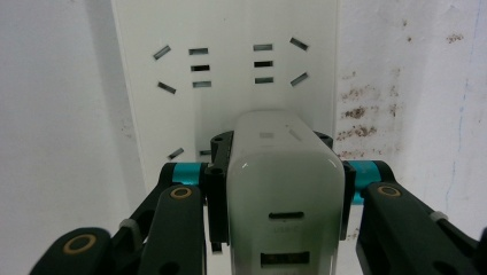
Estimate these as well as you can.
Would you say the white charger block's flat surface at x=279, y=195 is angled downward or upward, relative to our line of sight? Down.
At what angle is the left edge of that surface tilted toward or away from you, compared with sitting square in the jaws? 1° toward.
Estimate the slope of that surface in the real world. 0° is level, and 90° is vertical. 2°.
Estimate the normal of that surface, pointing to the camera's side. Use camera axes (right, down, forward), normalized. (0.02, 0.24, -0.97)
